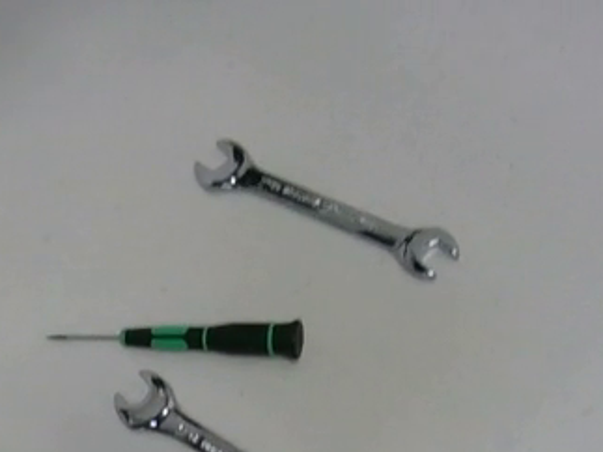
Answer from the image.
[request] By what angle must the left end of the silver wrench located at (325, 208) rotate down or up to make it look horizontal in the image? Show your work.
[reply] Ends: left (198, 153); right (453, 265)
Result: Turn it 24° down.
